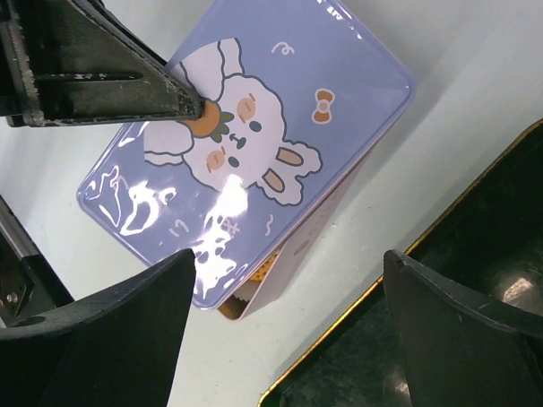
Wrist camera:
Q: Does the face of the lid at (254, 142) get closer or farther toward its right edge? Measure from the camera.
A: Closer.
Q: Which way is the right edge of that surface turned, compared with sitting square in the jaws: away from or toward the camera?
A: Toward.
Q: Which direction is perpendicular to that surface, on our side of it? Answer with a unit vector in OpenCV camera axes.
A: [-0.23, 0.15, -0.96]
